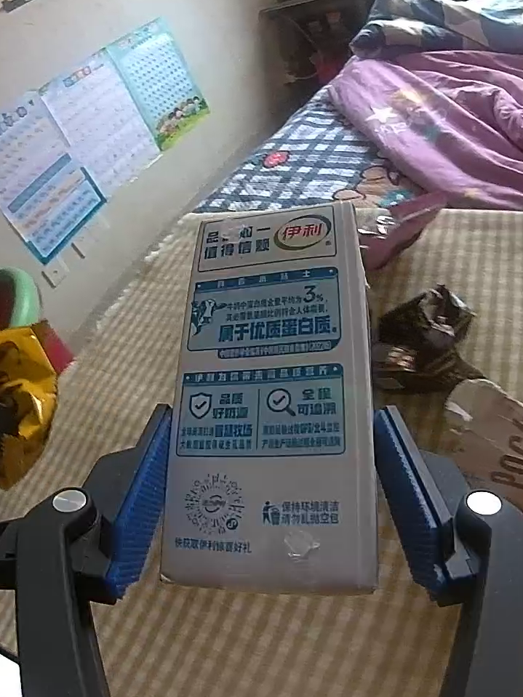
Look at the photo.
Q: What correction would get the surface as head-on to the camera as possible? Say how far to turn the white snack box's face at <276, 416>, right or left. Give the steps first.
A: Normal (right, down, forward): x=-0.26, y=-0.40, z=-0.88
Result: turn it 14° right
